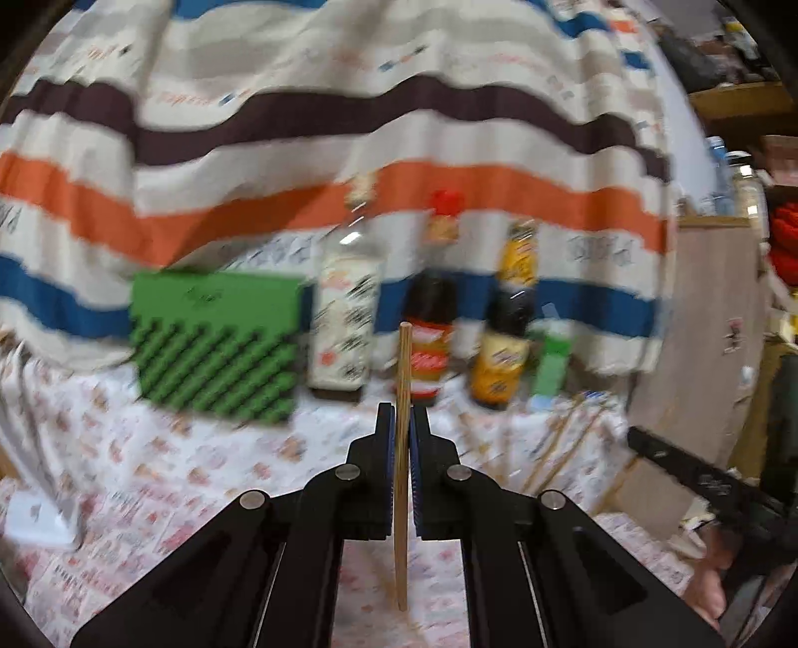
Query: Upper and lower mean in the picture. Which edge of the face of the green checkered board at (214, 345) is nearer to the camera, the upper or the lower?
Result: Upper.
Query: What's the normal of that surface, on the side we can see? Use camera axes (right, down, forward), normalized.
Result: (0.23, 0.24, -0.94)
